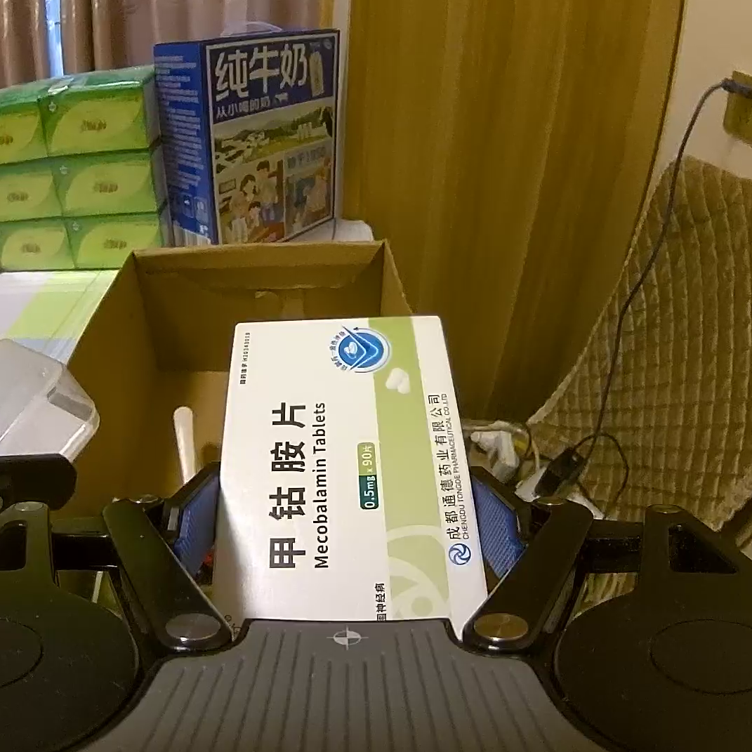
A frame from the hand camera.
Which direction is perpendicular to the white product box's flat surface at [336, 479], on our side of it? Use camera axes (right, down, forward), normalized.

(0.02, -0.57, -0.82)

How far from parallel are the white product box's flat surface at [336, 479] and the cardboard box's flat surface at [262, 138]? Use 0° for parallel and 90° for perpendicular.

83 degrees

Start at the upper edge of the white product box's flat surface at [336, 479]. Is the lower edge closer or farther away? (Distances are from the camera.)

closer

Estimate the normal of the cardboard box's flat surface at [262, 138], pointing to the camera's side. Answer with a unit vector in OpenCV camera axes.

(0.81, 0.42, -0.41)

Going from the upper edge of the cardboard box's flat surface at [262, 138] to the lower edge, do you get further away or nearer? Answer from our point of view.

further away

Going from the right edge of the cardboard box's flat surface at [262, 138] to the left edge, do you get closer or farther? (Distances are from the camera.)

closer

